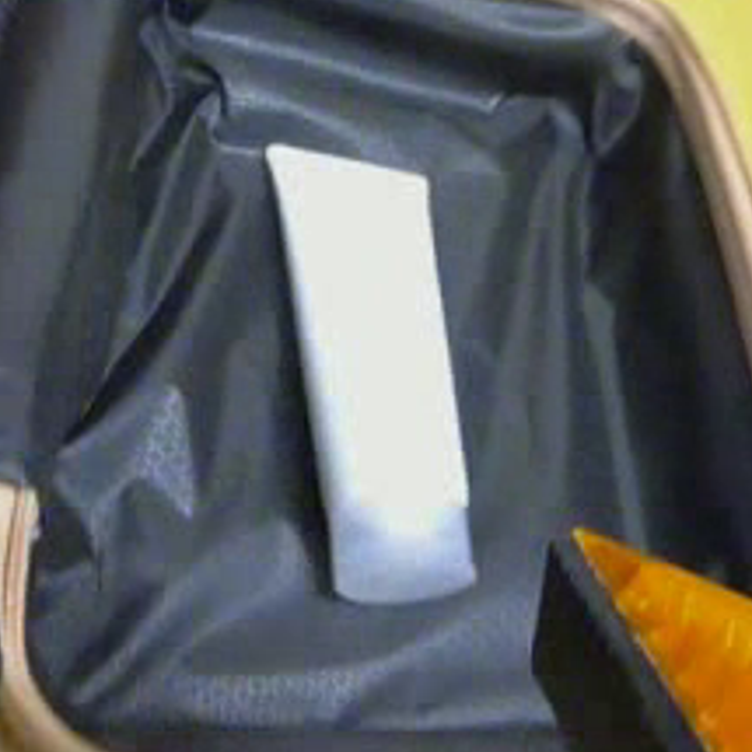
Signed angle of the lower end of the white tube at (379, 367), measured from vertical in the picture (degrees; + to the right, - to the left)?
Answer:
8
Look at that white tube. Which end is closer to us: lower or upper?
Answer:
the lower end
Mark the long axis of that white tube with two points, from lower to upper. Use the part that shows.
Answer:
(412, 599) and (344, 135)
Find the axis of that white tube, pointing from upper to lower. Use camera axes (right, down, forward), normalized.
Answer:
x=0.11, y=0.87, z=-0.48
